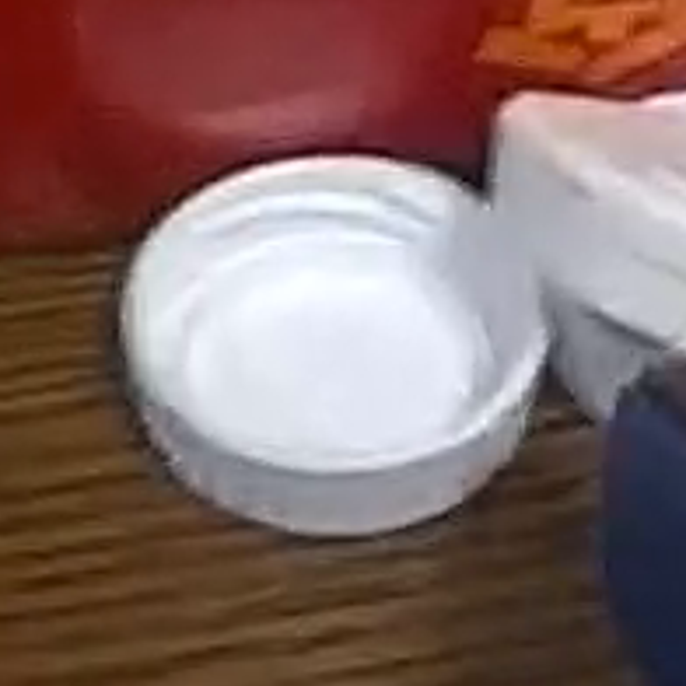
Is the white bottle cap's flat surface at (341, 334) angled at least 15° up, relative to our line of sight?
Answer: Yes.
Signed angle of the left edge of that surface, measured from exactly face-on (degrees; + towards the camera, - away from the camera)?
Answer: 1
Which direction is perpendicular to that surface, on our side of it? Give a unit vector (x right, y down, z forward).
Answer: [0.01, -0.59, -0.80]
